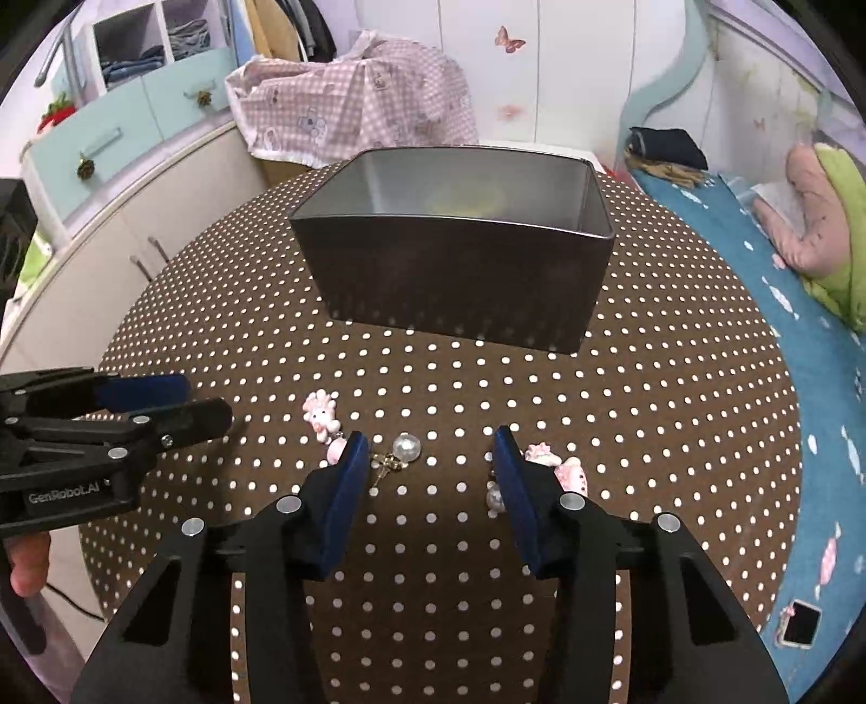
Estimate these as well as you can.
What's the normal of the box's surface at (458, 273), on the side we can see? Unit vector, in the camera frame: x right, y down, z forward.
(-0.26, 0.78, -0.57)
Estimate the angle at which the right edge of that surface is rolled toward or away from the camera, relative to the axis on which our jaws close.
16° toward
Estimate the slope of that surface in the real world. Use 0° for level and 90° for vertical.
90°
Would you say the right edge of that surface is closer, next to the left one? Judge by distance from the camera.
Yep
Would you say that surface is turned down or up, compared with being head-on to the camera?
Down
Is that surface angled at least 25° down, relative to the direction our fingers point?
Yep
